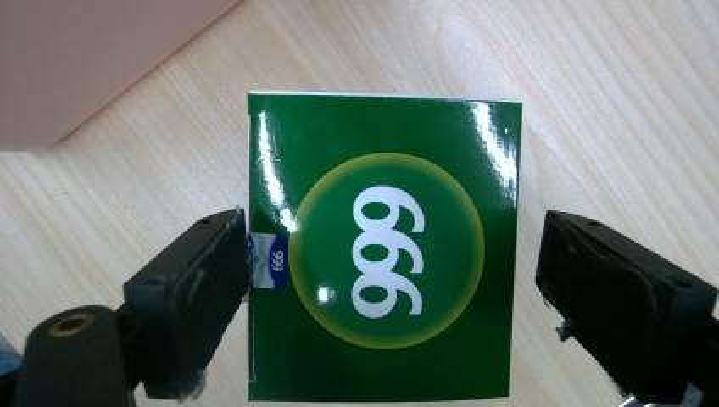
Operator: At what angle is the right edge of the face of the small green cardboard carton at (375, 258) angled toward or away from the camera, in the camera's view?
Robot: 6° away
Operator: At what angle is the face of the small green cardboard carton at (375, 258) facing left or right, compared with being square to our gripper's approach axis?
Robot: 3° right
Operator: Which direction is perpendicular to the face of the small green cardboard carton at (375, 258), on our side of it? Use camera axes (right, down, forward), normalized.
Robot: (0.06, 0.04, -1.00)
